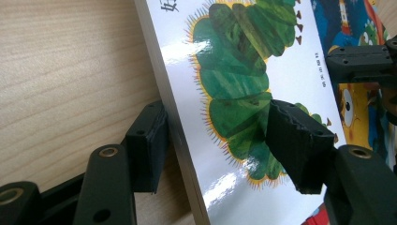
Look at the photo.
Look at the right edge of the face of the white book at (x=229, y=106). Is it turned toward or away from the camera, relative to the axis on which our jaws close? away
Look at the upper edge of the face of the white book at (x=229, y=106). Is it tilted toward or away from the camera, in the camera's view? away
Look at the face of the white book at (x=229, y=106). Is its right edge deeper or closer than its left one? deeper
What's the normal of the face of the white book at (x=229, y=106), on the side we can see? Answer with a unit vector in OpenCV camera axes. x=0.50, y=-0.11, z=-0.86
